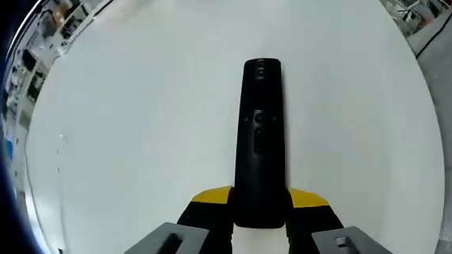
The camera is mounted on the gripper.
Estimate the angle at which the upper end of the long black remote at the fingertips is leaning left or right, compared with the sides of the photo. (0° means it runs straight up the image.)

right by 2 degrees

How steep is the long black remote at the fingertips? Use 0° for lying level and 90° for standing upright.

1 degree

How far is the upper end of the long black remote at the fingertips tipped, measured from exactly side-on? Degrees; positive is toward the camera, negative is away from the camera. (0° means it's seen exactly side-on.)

-17

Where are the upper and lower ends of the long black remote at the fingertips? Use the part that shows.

264,58 and 257,228

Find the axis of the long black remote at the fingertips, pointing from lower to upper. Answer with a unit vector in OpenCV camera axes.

[0.12, -0.95, 0.30]

